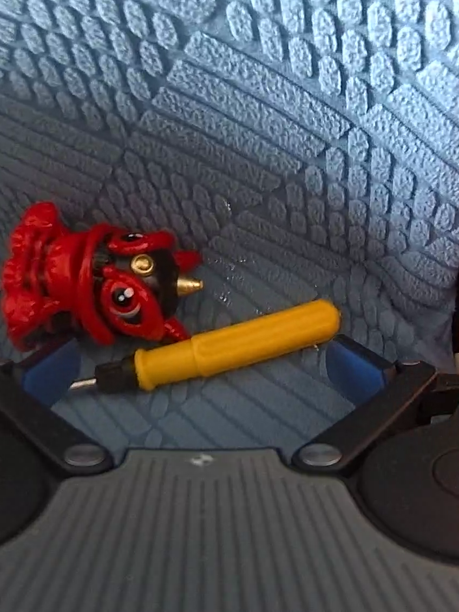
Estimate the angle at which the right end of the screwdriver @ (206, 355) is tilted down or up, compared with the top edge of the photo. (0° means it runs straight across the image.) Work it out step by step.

Ends: right (340, 314); left (70, 387)
Result: Up by 15 degrees

